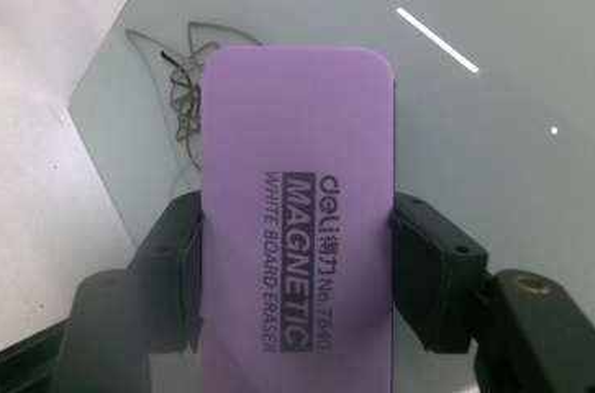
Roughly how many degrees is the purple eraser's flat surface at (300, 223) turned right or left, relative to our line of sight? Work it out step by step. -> Normal (right, down, forward): (0.07, -0.03, -1.00)
Result: right by 4°
